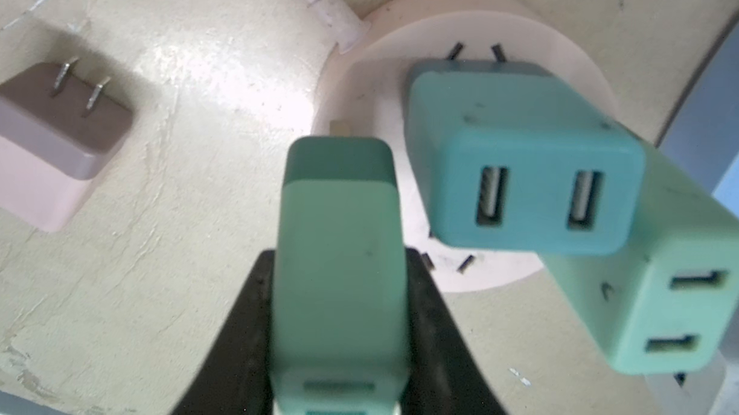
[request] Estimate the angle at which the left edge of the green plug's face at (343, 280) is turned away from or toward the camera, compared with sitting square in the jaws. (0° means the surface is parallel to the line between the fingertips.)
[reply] 1° toward
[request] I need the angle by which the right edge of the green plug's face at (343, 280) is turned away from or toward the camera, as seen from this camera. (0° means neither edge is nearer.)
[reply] 2° away
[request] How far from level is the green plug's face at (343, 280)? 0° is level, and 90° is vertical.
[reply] 64°
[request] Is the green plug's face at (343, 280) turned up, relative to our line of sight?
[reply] yes
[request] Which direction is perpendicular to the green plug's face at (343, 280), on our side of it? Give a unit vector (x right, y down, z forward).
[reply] [0.08, -0.39, -0.92]
